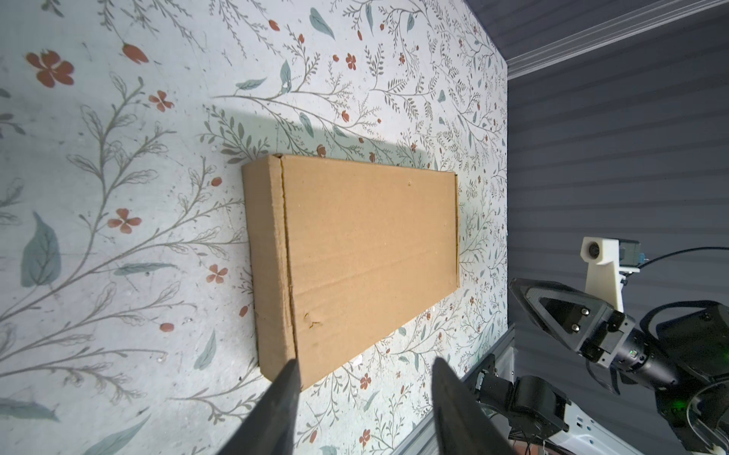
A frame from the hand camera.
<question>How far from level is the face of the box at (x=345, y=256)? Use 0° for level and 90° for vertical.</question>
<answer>1 degree.</answer>
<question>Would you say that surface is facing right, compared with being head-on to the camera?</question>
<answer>Yes.</answer>
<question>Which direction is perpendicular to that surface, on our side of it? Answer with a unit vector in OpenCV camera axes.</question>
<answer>x=0.72, y=0.02, z=-0.69</answer>
